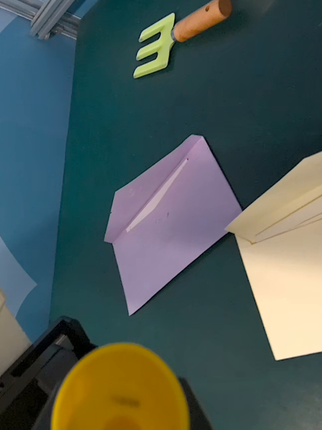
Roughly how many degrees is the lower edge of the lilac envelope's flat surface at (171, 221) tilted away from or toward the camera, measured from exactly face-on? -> 8 deg toward
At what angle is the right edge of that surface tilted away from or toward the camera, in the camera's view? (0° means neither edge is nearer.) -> 47 deg toward
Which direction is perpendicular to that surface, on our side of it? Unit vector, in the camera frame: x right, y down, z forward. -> (-0.75, -0.10, -0.65)
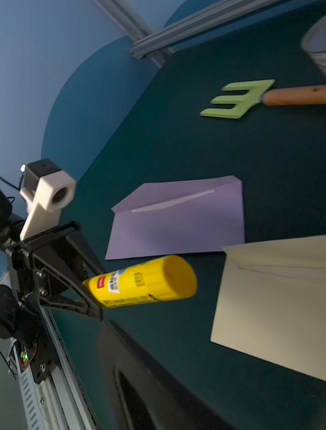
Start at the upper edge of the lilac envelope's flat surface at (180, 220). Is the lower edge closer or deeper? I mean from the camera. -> closer
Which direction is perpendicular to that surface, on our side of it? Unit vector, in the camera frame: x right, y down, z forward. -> (-0.52, -0.49, -0.70)
